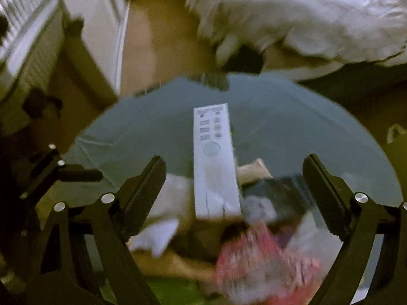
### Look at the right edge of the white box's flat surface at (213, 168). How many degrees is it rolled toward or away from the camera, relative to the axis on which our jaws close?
toward the camera by 9°

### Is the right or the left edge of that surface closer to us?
the right edge

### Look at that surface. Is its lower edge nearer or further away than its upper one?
nearer

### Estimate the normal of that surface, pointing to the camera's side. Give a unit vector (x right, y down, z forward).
x=-0.27, y=-0.46, z=-0.85

